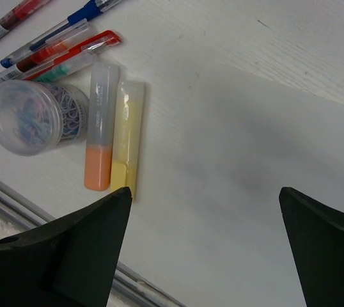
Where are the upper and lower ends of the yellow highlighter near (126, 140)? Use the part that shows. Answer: (132, 80) and (120, 200)
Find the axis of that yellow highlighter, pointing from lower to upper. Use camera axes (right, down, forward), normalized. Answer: x=0.12, y=-0.98, z=-0.13
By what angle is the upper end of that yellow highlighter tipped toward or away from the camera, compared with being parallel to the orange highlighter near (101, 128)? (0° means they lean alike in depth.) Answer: 3° toward
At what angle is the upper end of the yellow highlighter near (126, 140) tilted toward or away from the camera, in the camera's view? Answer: 6° toward
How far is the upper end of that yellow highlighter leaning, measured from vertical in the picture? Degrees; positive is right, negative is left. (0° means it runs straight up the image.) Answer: 6
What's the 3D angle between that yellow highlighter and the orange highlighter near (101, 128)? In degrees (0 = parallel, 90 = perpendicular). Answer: 3°
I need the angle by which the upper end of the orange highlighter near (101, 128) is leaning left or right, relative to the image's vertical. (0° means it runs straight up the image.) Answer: 4° right
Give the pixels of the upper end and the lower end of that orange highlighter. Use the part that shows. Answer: (106, 63) and (97, 190)
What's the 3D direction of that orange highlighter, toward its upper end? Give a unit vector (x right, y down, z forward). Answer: x=0.09, y=-0.99, z=-0.08
